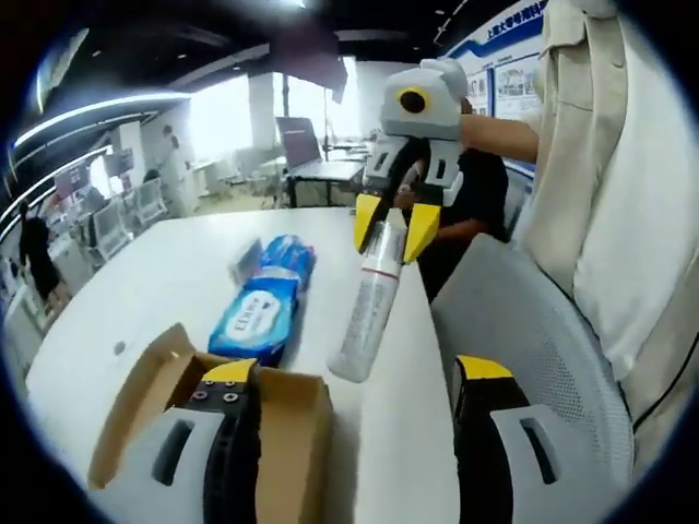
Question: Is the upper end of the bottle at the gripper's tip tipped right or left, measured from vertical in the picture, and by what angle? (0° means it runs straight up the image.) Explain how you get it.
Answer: Ends: upper (395, 224); lower (348, 379)
Result: 17 degrees right.

